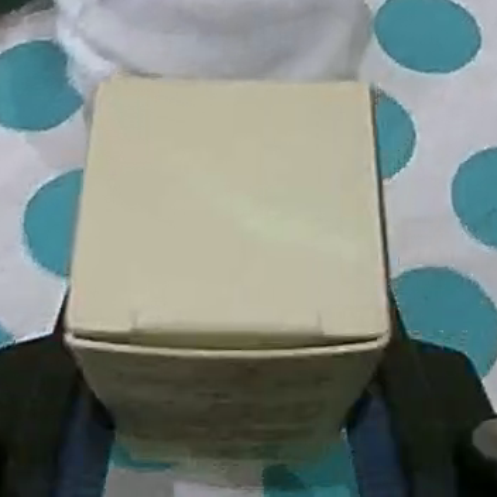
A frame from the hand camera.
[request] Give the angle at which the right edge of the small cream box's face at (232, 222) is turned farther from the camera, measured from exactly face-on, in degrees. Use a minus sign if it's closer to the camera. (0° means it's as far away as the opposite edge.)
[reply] 2
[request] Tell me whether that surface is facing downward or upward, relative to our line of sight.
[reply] Up.
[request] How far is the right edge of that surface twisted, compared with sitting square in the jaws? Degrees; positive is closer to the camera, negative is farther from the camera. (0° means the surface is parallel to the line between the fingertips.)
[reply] -1
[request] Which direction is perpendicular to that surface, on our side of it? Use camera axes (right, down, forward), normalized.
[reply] [0.05, -0.40, -0.91]
